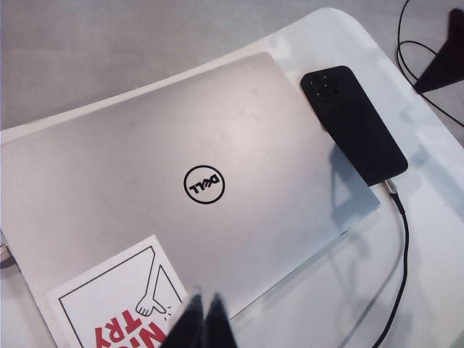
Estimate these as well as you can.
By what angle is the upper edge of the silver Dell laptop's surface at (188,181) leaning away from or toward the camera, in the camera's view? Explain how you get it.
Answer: Normal (right, down, forward): (0.25, -0.38, -0.89)
Result: 21° away
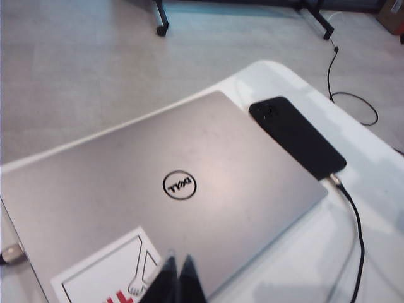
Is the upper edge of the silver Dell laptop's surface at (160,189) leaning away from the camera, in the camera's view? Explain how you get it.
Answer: Normal (right, down, forward): (0.18, -0.62, -0.77)
Result: Yes
